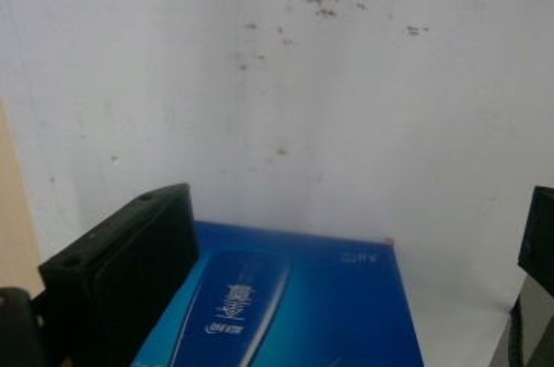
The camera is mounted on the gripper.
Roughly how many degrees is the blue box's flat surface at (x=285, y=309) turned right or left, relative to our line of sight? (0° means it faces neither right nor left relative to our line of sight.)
right by 5 deg
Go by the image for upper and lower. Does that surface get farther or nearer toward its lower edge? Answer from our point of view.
nearer
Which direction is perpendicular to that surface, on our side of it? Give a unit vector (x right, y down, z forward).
(0.07, -0.92, -0.38)
